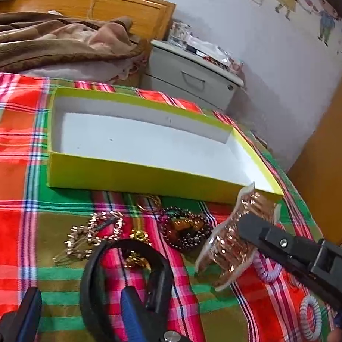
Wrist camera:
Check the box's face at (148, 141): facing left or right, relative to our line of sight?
right

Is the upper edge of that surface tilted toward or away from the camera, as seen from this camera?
away

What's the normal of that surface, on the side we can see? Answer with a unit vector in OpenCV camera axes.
x=0.42, y=-0.73, z=-0.53

